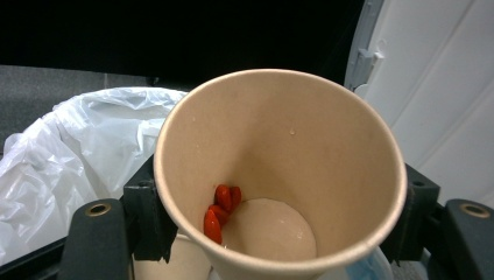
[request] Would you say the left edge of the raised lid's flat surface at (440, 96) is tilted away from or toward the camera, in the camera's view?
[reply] away
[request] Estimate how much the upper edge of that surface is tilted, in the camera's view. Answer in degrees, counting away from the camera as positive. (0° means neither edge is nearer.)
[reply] 0
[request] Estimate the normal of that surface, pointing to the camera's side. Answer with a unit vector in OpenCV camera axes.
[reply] [-0.98, 0.06, -0.16]
